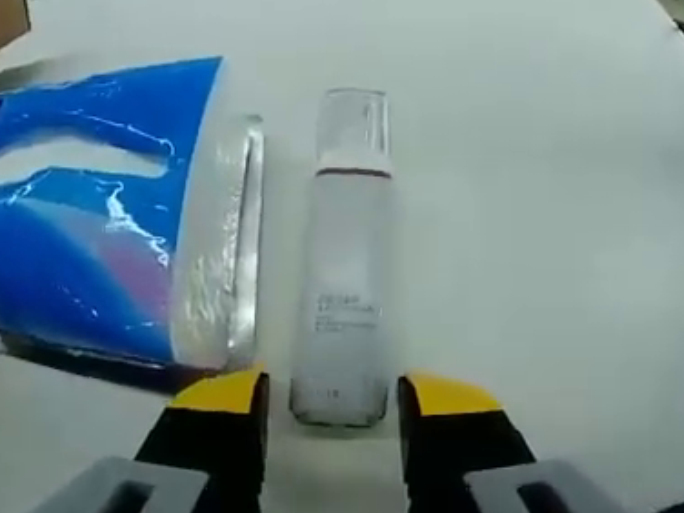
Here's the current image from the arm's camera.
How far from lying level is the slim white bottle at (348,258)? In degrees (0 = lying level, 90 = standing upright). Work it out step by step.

Ends: lower (335,425); upper (357,90)
Axis, upper to lower (right, down, forward): x=-0.07, y=0.95, z=-0.29
Up: x=0.02, y=-0.33, z=-0.95
Result: 2 deg

